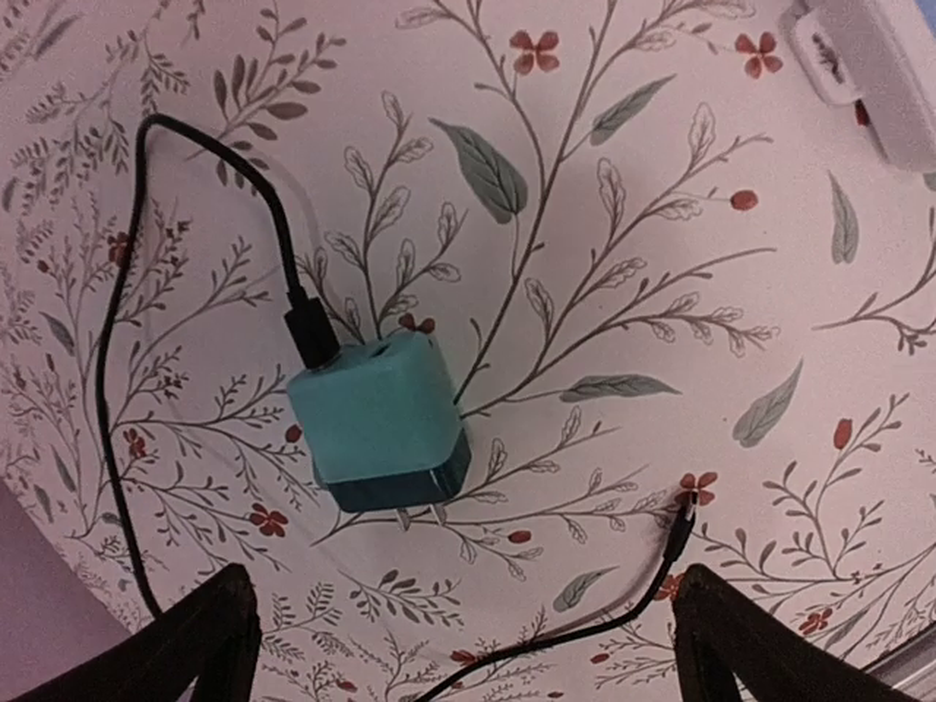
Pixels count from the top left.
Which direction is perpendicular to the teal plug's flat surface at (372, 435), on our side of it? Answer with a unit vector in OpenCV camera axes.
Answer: x=-0.18, y=0.30, z=-0.94
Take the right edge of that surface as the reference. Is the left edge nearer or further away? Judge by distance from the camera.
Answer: Further away.
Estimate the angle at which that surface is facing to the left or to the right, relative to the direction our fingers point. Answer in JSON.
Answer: {"direction": "left", "degrees": 11}
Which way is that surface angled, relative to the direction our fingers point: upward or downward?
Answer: Up.
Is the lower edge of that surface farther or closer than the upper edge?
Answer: Farther.
